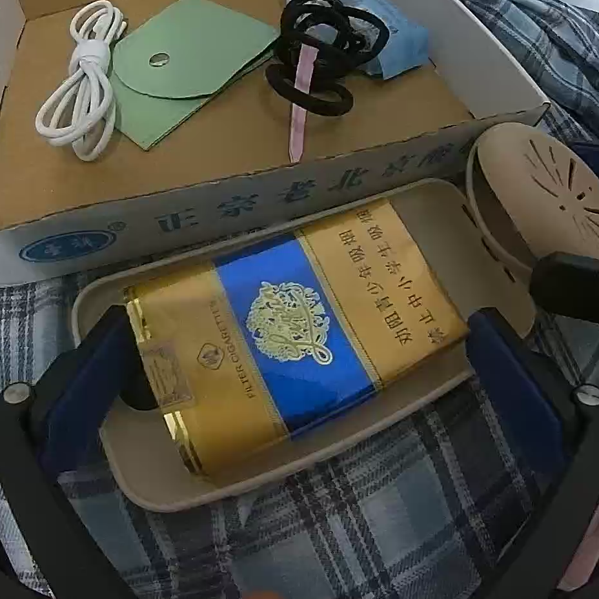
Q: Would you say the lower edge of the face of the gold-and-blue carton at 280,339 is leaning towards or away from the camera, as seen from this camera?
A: towards
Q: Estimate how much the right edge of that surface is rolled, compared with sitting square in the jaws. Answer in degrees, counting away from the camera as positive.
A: 6
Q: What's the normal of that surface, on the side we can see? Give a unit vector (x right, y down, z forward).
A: [0.11, -0.28, -0.95]
